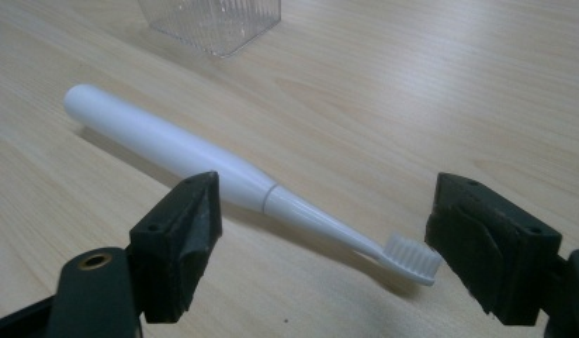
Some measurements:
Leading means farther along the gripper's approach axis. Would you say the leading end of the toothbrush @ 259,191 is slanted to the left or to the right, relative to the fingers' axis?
Left
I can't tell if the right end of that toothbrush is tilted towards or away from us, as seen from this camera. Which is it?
Towards
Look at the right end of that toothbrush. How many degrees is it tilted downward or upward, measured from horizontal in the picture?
27 deg down
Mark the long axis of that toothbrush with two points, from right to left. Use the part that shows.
435,278 and 66,94
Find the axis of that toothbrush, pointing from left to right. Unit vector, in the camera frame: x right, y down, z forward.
[0.87, 0.41, -0.27]
